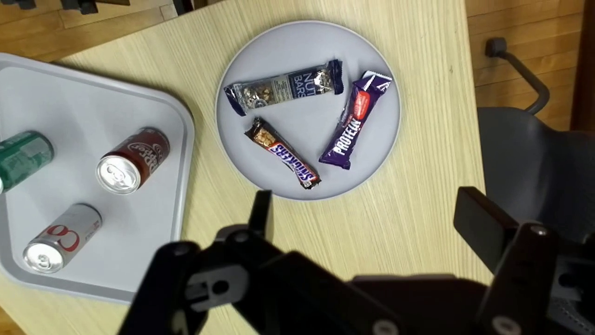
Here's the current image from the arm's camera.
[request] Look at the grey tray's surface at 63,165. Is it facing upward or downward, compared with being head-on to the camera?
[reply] Down
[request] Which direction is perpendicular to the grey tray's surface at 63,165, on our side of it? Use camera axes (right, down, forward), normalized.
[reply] [0.00, 0.42, -0.91]
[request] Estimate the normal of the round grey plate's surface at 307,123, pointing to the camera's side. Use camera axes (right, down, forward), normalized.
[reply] [0.00, 0.43, -0.90]
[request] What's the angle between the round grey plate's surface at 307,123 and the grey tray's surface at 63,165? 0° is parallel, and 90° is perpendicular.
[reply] 0°
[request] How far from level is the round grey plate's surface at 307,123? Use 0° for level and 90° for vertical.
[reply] 0°
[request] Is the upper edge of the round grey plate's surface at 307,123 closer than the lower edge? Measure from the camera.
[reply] Yes
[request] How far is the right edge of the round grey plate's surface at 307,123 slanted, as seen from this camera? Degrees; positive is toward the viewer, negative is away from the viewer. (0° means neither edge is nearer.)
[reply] -2
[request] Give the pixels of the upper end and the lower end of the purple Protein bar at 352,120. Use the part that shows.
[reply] 376,71 and 330,167
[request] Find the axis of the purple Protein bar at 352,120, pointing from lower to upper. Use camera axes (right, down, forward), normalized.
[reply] [0.36, -0.84, -0.41]
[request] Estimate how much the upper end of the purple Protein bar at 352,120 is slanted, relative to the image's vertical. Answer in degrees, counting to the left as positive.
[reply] -26
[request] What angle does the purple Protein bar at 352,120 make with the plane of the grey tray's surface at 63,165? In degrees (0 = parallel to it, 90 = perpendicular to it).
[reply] 1°
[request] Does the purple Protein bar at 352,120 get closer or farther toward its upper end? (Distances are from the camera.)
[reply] Closer
